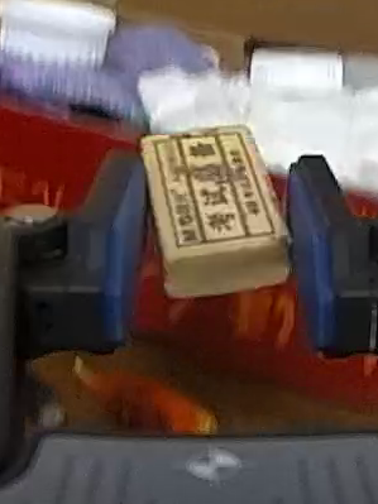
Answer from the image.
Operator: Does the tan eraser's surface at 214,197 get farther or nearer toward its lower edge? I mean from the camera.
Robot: nearer
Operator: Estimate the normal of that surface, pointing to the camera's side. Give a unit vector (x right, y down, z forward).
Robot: [-0.09, -0.76, -0.65]
